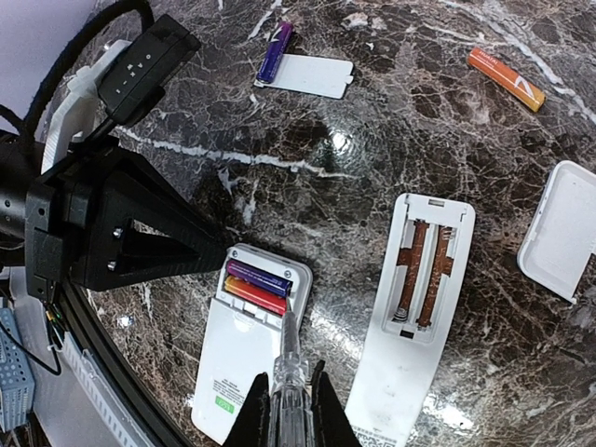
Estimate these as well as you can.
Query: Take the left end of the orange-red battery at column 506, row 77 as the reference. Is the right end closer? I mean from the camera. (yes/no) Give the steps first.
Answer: Ends: right column 541, row 104; left column 470, row 52
Axis, left to right (right, down, forward): (0.62, 0.69, -0.37)
Result: yes
